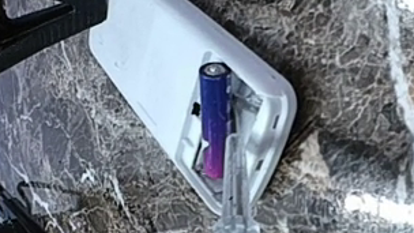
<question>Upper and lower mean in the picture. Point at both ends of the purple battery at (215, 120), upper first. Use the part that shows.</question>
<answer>(215, 63) and (214, 177)</answer>
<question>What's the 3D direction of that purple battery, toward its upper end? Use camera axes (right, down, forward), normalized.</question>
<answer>(0.00, -0.90, -0.44)</answer>
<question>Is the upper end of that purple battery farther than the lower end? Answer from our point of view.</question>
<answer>no</answer>
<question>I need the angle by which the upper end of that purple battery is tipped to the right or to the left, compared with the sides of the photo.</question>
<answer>0 degrees</answer>
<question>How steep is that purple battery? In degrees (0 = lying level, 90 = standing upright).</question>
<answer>9 degrees</answer>
